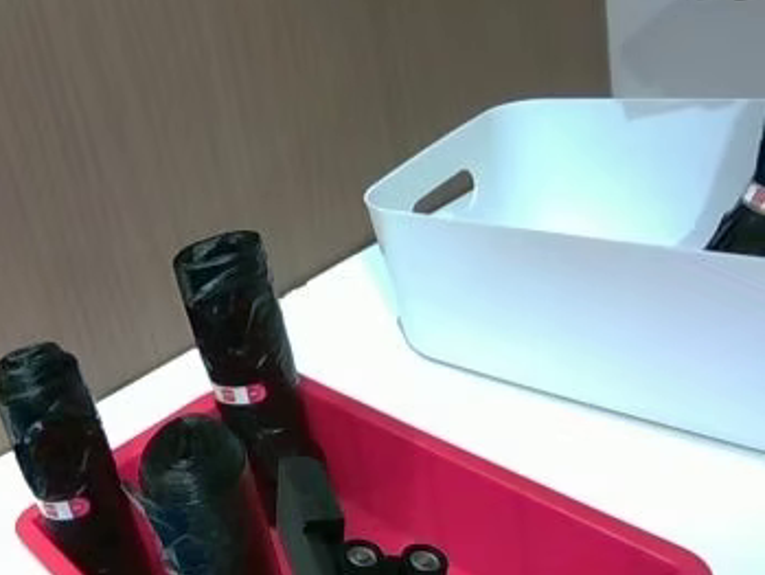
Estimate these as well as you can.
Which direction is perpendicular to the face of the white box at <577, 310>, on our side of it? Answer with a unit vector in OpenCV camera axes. (-0.60, 0.52, -0.61)
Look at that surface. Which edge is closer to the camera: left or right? the right edge
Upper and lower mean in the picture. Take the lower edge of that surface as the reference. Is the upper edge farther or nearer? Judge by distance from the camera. nearer
